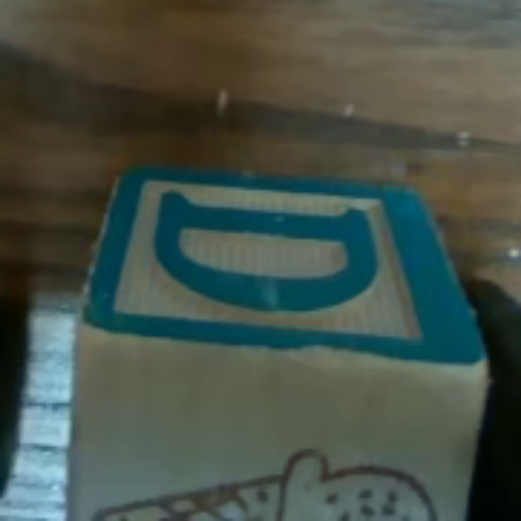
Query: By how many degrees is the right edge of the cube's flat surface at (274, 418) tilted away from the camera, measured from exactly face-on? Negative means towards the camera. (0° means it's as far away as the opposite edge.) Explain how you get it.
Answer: Normal (right, down, forward): (0.03, 0.38, -0.92)
Result: 3
